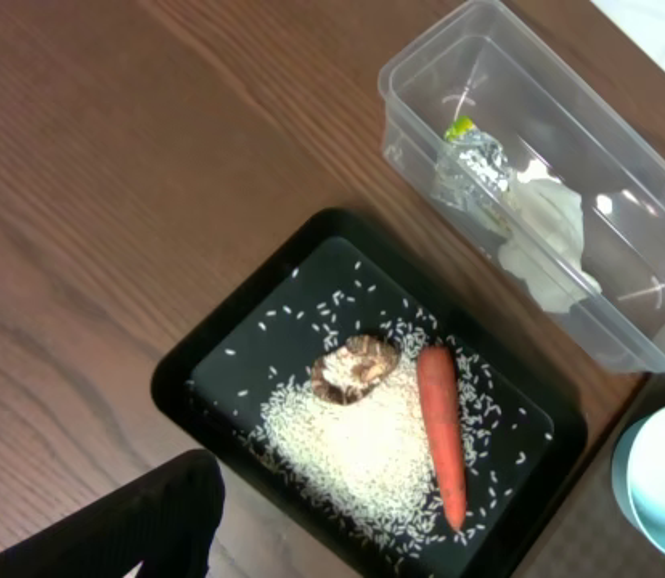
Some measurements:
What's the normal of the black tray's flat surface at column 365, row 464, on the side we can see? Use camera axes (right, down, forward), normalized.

[0.03, -0.23, -0.97]

